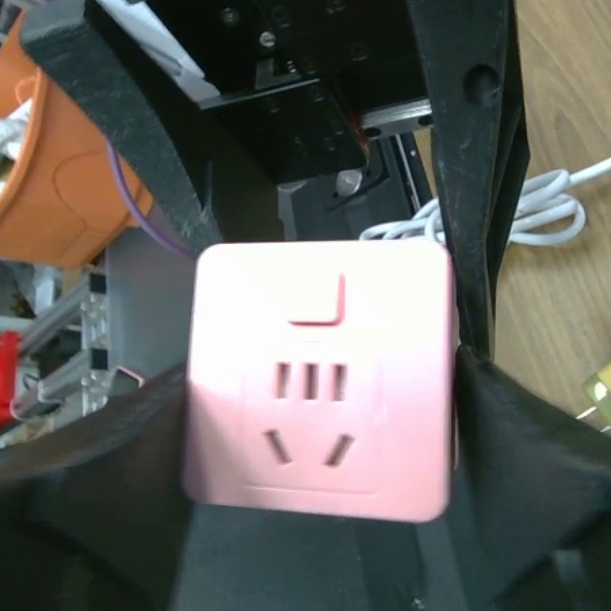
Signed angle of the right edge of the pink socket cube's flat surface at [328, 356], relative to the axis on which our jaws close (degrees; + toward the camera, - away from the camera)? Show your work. Normal (right, down, forward): [-0.30, -0.19, -0.94]
Line between the fingertips: [1.00, -0.01, -0.10]
Result: 12
